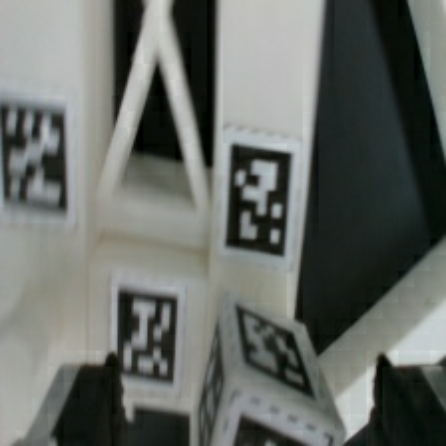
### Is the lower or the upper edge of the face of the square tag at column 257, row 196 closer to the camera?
The upper edge

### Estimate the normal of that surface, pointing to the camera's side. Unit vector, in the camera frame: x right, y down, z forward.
(0.01, 0.29, -0.96)

